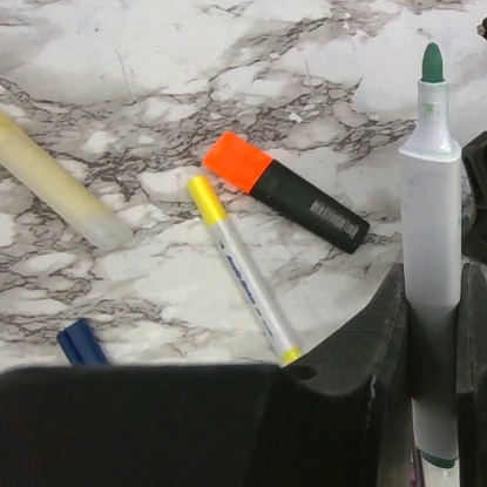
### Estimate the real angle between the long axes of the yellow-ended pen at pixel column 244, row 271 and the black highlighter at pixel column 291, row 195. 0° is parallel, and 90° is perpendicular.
31°

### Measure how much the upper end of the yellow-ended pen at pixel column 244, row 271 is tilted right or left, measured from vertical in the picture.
29° left

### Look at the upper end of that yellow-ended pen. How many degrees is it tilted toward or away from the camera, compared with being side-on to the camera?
7° away

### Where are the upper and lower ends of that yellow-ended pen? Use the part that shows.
column 193, row 177 and column 294, row 361

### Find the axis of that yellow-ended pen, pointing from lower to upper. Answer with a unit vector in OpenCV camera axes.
[-0.45, -0.88, 0.15]

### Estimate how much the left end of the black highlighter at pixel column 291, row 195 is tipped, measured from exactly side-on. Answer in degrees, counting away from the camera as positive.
3

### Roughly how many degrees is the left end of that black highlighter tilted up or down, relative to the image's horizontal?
31° up

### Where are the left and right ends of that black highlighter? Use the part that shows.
column 211, row 147 and column 363, row 240

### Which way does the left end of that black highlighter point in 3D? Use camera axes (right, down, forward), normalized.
[-0.85, -0.53, 0.08]

